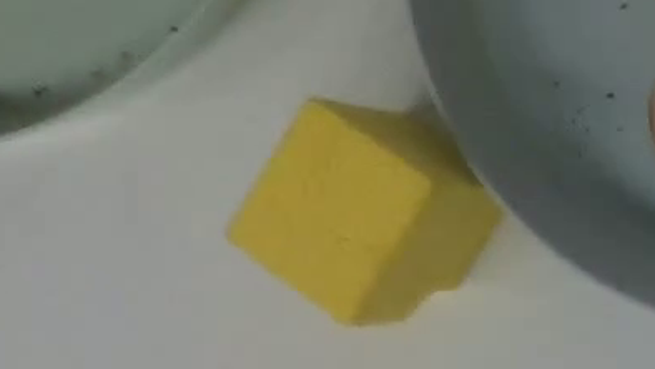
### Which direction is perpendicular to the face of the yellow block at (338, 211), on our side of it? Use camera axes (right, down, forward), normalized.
x=-0.54, y=-0.06, z=-0.84

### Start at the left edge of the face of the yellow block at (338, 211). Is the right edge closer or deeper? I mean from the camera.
closer

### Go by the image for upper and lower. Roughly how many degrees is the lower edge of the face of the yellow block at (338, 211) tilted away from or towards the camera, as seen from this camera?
towards the camera by 3°

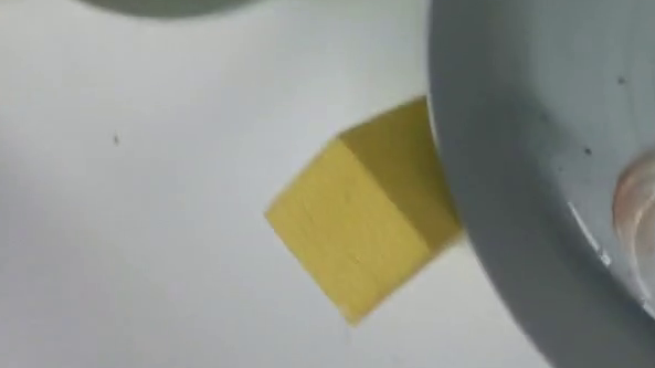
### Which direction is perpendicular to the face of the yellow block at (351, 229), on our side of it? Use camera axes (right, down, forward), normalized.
x=-0.61, y=0.35, z=-0.71

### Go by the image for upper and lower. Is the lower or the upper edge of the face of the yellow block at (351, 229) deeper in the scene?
the lower edge

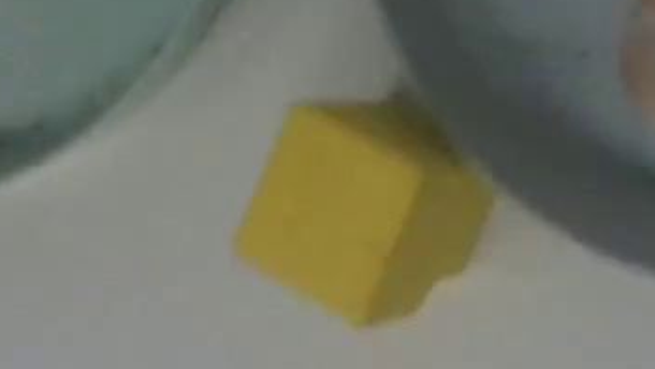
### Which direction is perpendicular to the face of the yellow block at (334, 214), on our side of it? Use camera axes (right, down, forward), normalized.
x=-0.54, y=0.03, z=-0.84

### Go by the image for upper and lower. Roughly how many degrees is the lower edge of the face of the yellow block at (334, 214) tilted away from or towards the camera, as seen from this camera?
away from the camera by 3°

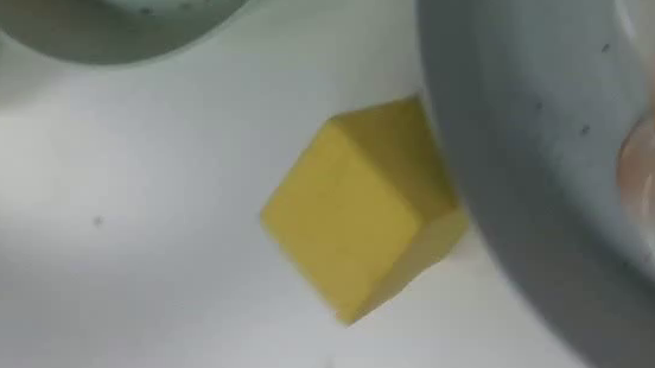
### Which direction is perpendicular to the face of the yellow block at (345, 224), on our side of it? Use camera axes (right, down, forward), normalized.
x=-0.58, y=0.19, z=-0.79

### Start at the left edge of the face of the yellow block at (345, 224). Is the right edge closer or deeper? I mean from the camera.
closer

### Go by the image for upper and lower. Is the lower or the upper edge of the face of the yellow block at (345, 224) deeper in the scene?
the lower edge

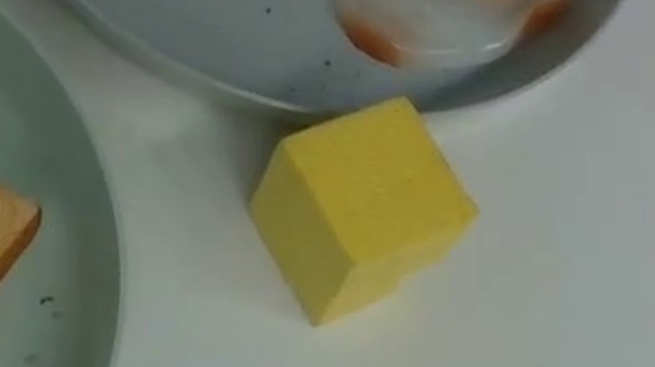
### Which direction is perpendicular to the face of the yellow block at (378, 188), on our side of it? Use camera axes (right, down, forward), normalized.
x=0.28, y=-0.46, z=-0.85

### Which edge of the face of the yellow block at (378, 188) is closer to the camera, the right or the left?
the left edge

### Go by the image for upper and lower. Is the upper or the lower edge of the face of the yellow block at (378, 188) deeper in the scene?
the upper edge

